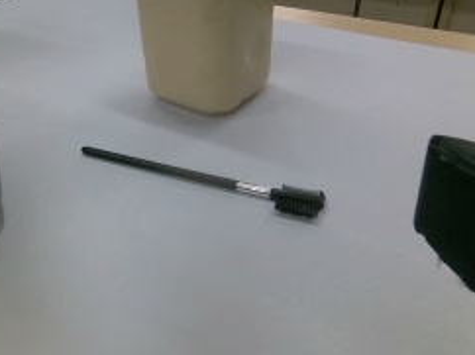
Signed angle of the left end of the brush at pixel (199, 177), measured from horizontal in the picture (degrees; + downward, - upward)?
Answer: -13
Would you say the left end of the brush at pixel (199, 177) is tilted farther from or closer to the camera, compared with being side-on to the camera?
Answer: Farther from the camera
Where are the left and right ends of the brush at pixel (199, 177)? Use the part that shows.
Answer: (81, 149) and (324, 207)
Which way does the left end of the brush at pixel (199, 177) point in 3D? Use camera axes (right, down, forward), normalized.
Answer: (-0.95, -0.21, 0.24)
